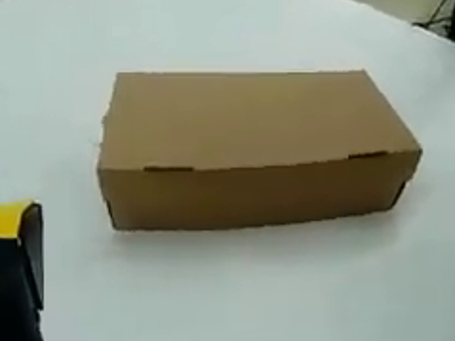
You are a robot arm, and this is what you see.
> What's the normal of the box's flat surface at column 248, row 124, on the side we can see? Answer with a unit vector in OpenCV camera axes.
x=0.05, y=-0.71, z=-0.70
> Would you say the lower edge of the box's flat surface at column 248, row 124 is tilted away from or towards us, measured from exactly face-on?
Towards us.
